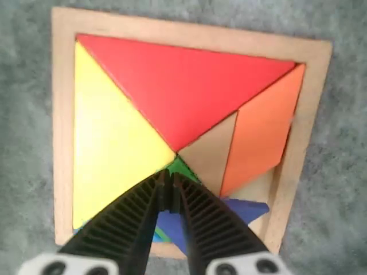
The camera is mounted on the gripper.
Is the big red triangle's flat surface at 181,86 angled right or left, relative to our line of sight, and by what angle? left by 2°
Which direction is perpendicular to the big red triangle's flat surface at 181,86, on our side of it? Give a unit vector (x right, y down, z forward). x=-0.02, y=0.27, z=-0.96
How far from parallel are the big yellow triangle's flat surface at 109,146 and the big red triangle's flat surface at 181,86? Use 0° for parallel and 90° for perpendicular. 1°
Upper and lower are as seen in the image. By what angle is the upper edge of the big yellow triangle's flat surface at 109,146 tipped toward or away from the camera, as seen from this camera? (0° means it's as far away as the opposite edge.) toward the camera by 19°
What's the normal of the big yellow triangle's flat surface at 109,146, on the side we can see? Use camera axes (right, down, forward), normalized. x=-0.04, y=0.27, z=-0.96
